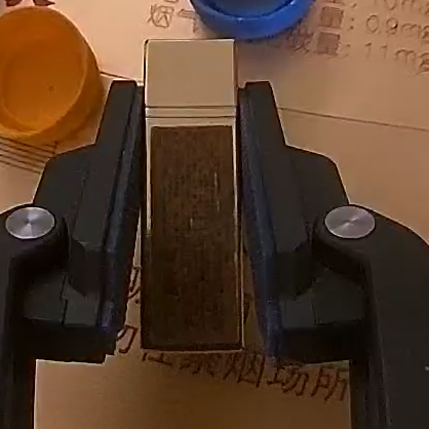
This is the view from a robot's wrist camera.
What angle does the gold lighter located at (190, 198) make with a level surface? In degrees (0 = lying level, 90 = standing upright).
3°
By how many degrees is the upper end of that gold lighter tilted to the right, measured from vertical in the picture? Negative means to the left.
-2
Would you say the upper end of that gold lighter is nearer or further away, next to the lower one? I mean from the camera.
further away
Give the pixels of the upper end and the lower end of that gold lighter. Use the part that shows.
(184, 39) and (197, 354)
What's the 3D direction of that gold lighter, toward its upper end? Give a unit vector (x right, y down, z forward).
[-0.05, -0.99, 0.16]
